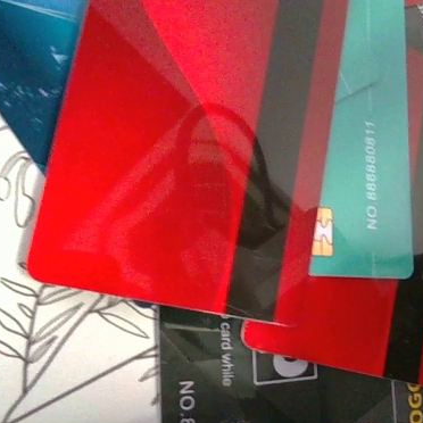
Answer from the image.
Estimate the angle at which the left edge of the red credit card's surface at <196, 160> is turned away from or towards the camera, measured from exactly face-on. 17 degrees towards
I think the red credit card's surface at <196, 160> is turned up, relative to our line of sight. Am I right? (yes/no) yes
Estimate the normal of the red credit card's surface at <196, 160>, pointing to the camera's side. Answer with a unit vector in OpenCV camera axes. (0.31, -0.20, -0.93)
